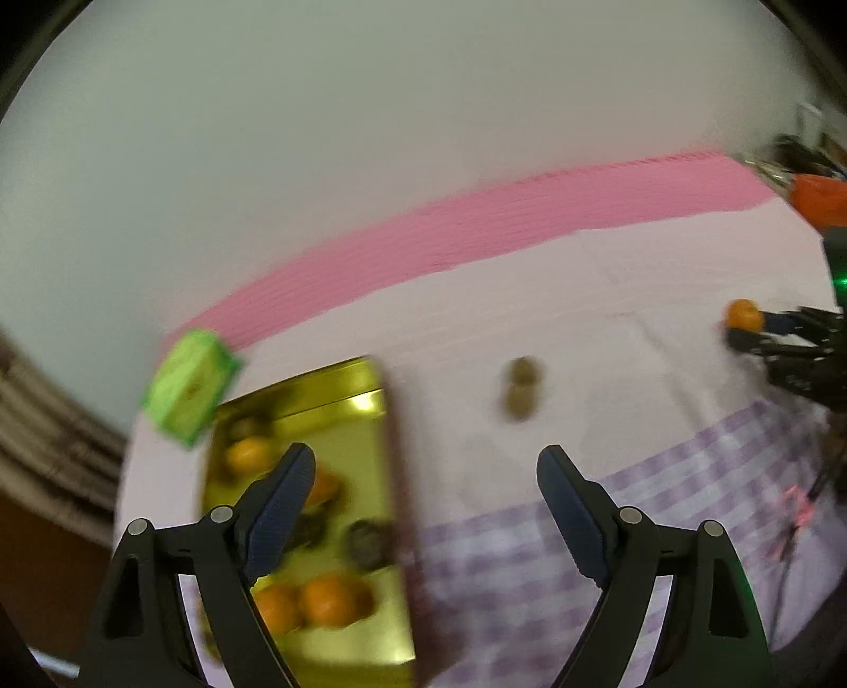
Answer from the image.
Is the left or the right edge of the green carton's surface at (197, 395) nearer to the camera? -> Left.
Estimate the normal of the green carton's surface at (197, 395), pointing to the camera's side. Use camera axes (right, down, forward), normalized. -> x=0.85, y=0.14, z=-0.51
